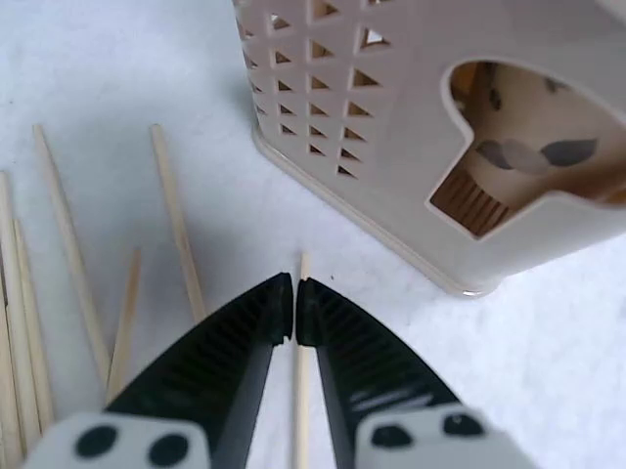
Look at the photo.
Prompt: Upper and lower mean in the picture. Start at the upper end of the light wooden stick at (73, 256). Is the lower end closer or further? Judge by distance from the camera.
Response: closer

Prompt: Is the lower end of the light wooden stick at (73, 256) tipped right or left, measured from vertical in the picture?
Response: right

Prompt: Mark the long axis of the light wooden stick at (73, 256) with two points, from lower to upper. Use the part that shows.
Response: (109, 383) and (37, 125)

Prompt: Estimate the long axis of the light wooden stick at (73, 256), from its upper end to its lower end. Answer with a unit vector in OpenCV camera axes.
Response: (0.40, 0.87, -0.28)

